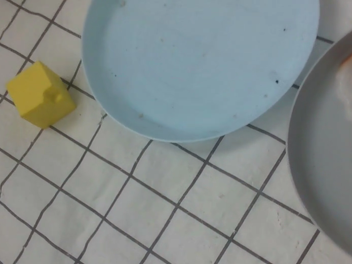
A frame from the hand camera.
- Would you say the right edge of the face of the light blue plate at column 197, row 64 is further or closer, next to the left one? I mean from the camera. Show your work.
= Normal (right, down, forward): x=-0.29, y=-0.30, z=-0.91
Result: closer
